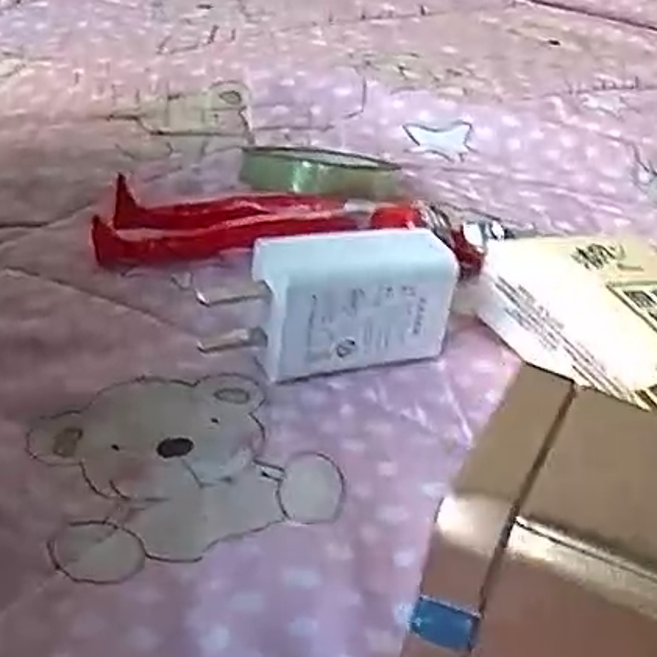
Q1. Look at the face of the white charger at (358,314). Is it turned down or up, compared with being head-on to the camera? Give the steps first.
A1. Normal (right, down, forward): x=0.38, y=0.45, z=-0.81
Result: down

